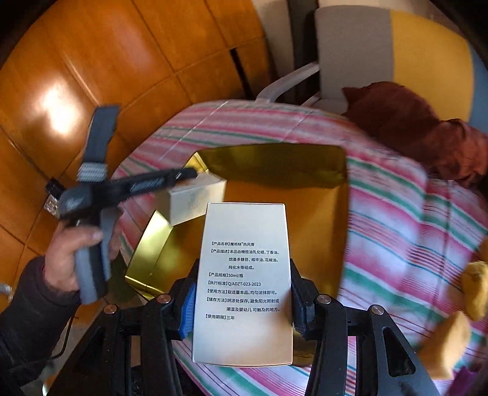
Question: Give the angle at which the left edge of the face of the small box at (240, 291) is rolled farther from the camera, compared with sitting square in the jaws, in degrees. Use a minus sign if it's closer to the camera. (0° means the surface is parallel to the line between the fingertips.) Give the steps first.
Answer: Normal (right, down, forward): x=-0.01, y=-0.59, z=-0.81
Line between the fingertips: x=1.00, y=0.00, z=0.01
Result: 1

